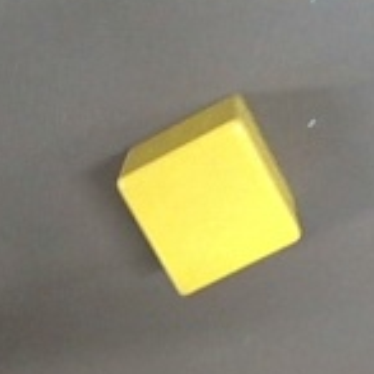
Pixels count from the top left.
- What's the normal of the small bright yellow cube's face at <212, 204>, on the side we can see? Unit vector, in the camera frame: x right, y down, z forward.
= (-0.12, 0.29, -0.95)
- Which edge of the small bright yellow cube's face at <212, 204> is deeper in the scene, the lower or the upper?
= Lower
